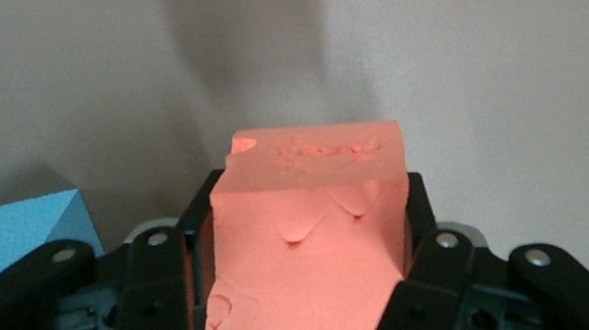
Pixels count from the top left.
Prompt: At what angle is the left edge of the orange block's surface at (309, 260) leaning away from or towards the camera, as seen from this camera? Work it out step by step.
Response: Normal (right, down, forward): [-0.08, 0.35, -0.93]
Result: 3° away from the camera

